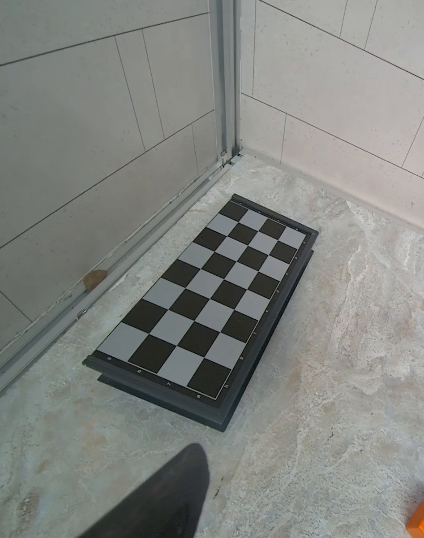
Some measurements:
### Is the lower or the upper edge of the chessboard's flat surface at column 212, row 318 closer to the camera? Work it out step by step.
Normal (right, down, forward): [-0.08, -0.60, -0.80]
Result: Lower

